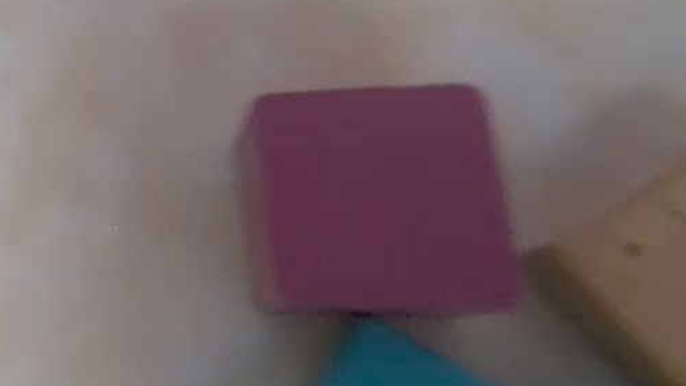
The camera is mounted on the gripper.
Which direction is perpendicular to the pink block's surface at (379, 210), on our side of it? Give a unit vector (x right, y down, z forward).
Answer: x=0.16, y=-0.16, z=-0.97
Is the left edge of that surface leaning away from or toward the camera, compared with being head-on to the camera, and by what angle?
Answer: 11 deg toward
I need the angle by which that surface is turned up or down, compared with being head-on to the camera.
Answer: 9 deg up
